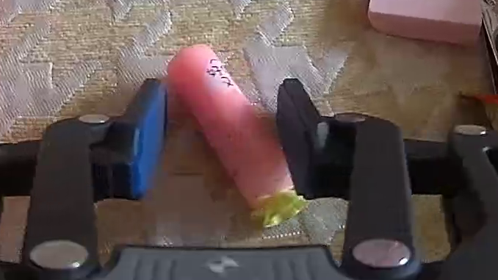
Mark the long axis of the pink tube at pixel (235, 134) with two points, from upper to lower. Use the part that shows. (183, 48) and (287, 219)
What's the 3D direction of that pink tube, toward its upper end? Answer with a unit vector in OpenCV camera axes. (-0.46, -0.75, 0.48)
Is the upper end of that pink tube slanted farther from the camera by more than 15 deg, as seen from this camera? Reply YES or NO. YES
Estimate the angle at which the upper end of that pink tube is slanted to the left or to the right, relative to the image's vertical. 31 deg left
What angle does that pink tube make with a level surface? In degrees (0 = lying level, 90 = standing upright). 7 deg
